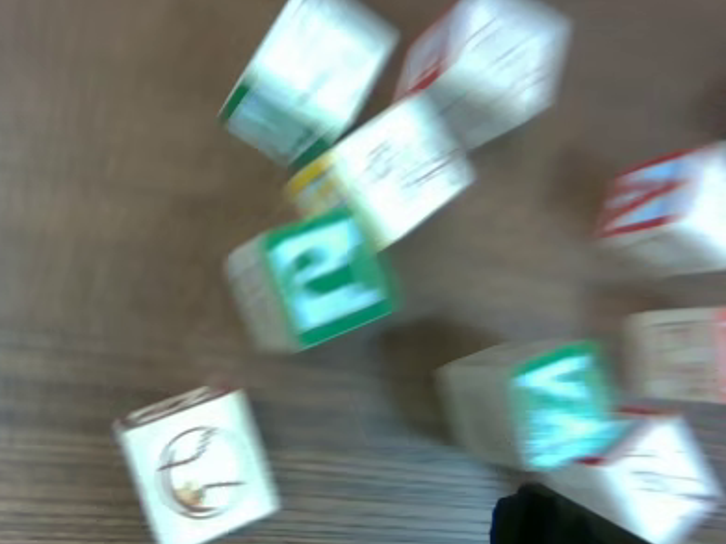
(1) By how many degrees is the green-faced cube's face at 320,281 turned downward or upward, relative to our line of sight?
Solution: 5° up
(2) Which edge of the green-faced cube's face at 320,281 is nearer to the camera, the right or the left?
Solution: left
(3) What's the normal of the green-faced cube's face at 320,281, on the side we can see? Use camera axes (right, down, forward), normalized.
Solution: [0.44, -0.10, -0.89]
